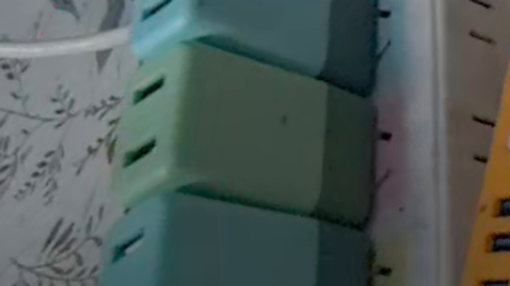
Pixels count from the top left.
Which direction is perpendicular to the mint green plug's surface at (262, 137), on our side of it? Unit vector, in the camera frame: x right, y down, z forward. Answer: [0.50, -0.43, -0.75]
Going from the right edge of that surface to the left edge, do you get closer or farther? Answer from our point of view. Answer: closer
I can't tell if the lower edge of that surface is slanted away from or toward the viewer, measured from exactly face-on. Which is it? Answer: toward
